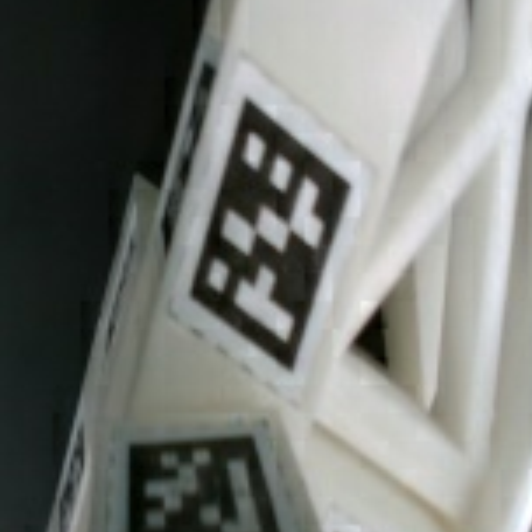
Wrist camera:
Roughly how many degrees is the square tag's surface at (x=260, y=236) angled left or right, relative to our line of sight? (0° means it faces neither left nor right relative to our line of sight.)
Right by 12 deg
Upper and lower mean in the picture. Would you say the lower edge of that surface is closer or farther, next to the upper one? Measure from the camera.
Farther
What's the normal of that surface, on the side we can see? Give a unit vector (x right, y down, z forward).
(0.21, 0.23, -0.95)
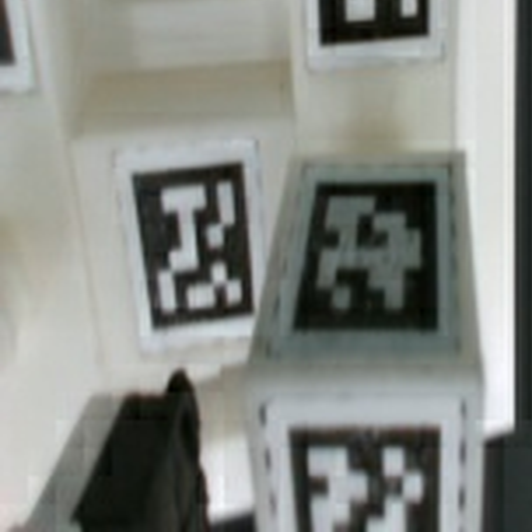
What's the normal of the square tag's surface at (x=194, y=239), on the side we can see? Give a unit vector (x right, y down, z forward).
(-0.09, 0.56, -0.82)
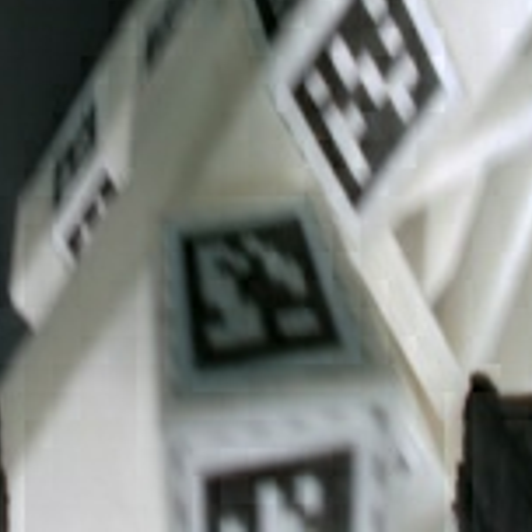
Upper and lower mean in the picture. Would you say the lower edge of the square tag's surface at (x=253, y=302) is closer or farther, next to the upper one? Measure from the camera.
Closer
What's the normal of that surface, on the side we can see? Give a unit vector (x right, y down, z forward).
(0.03, -0.84, -0.55)
